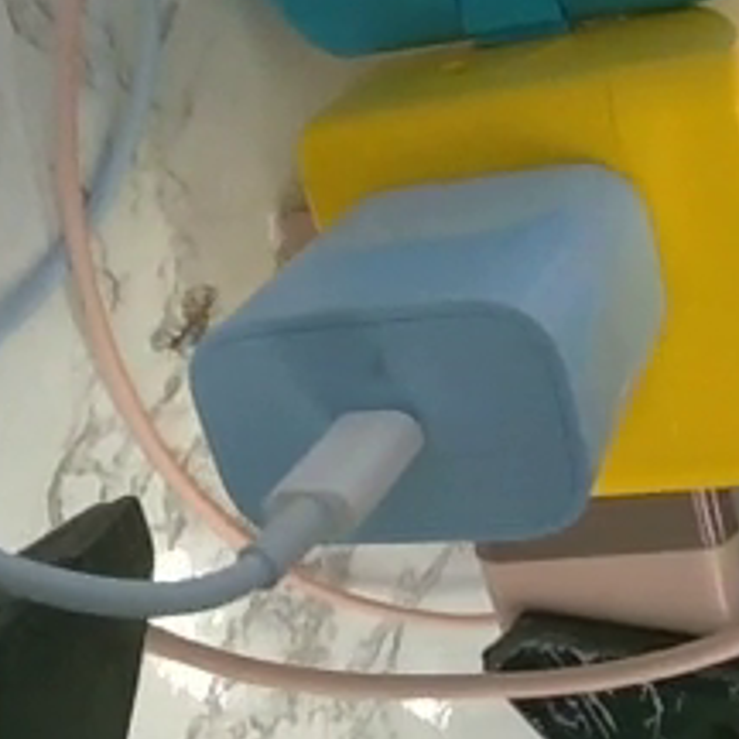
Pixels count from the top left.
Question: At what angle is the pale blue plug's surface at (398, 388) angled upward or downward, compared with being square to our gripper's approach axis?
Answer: upward by 27 deg

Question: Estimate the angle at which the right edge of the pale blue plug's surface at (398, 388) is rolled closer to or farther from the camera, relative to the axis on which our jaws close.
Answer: closer to the camera by 15 deg

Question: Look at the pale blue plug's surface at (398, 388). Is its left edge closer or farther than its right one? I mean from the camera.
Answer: farther

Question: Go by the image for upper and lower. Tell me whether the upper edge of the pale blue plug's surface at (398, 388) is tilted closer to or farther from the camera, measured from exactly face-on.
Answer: closer to the camera

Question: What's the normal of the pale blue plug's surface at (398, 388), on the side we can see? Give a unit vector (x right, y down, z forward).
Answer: (-0.32, 0.38, -0.86)

